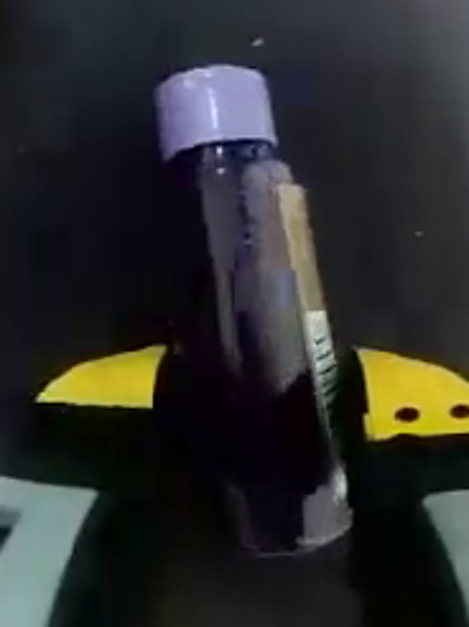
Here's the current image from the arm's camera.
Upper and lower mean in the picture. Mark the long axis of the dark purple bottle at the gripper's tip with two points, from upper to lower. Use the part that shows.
(223, 65) and (295, 552)
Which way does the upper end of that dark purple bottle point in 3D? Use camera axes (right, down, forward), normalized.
[-0.13, -0.99, 0.01]
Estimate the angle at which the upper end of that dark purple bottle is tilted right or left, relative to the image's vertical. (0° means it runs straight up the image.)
8° left
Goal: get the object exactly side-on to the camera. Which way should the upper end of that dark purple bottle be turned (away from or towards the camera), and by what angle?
0°
